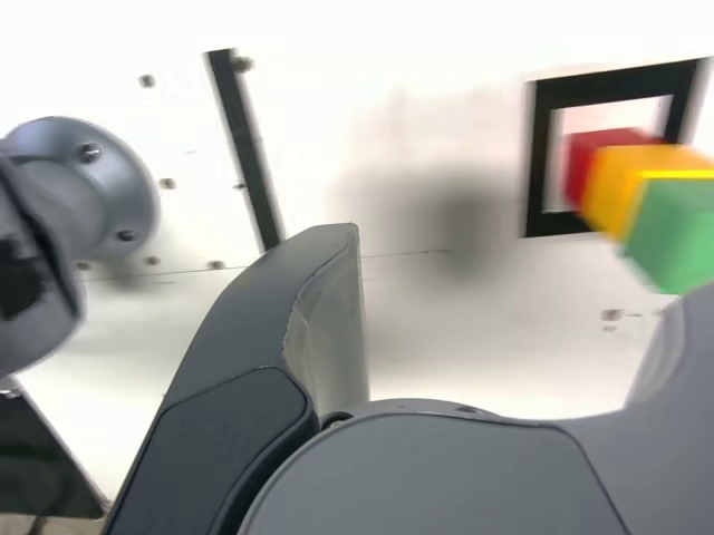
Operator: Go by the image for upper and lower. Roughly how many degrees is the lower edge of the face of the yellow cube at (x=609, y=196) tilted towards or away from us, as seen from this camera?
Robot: away by 7 degrees
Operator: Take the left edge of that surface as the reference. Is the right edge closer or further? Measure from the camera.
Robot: closer
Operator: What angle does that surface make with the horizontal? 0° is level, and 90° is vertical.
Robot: 89 degrees
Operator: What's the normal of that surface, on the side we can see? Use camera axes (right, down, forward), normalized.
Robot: (-0.99, 0.08, 0.09)
